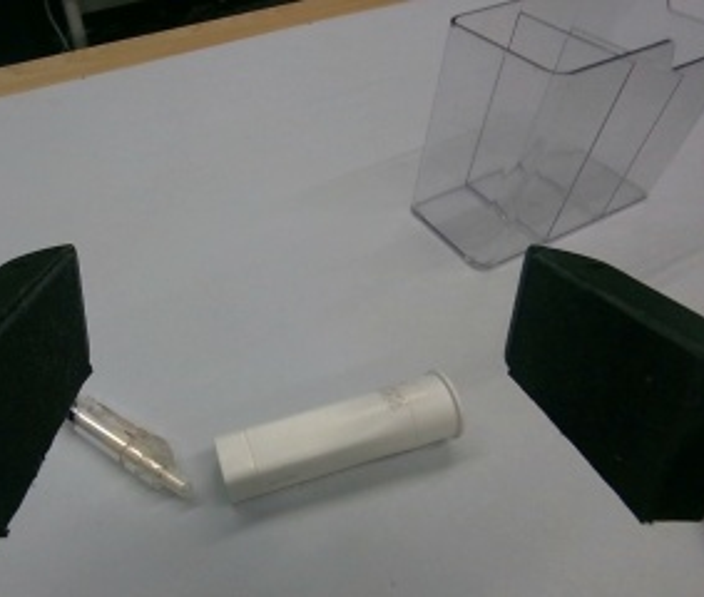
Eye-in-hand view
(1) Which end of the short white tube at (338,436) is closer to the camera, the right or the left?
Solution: The left end.
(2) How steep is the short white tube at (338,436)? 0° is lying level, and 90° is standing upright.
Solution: 3°.
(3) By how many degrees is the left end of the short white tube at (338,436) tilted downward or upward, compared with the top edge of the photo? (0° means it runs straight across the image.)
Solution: 17° downward.
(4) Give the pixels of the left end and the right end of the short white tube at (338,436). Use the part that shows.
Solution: (221,471) and (457,399)
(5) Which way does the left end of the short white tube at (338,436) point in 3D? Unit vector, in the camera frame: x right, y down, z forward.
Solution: x=-0.93, y=0.26, z=-0.27
